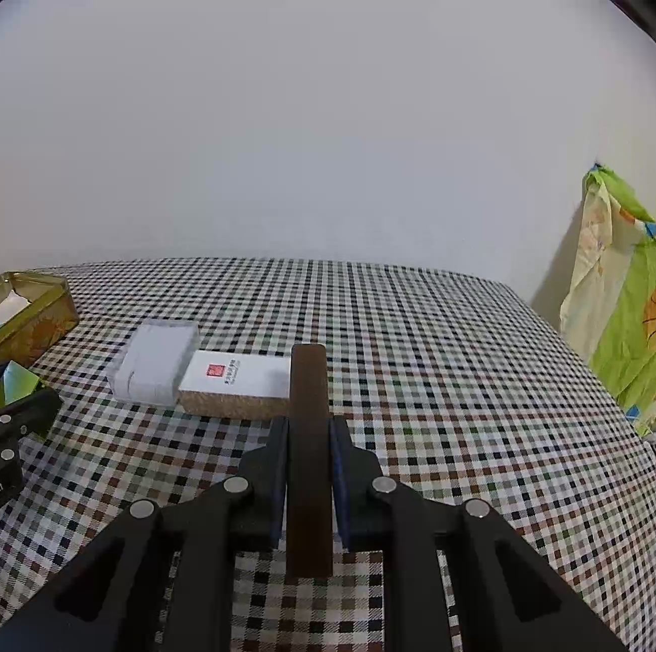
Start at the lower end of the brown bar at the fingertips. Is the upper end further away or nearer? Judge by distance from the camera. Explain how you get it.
Ends: upper 308,344; lower 308,577
Axis, lower to upper (right, down, forward): x=-0.04, y=-0.80, z=0.60
Result: Further away.

